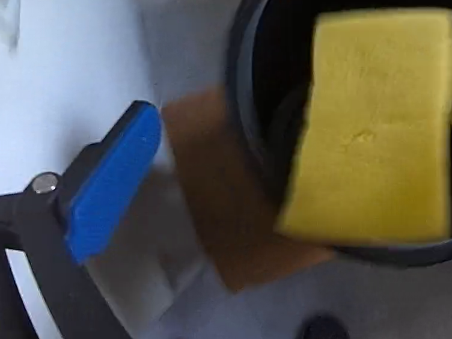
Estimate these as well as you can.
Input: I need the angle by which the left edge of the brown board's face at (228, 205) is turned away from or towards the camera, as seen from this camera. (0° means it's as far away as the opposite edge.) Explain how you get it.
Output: Normal (right, down, forward): (-0.04, -0.09, -1.00)
Result: 2° away
